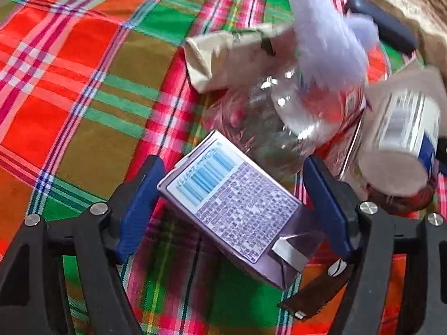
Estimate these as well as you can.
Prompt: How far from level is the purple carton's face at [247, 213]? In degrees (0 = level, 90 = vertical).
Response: 2°

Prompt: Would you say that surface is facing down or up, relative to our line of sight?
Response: up

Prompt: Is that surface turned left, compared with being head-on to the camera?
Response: no

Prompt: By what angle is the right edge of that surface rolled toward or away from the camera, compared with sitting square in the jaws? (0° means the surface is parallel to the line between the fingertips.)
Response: 14° away

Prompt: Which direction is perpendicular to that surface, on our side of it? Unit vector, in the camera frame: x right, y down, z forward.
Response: x=0.21, y=-0.31, z=-0.93

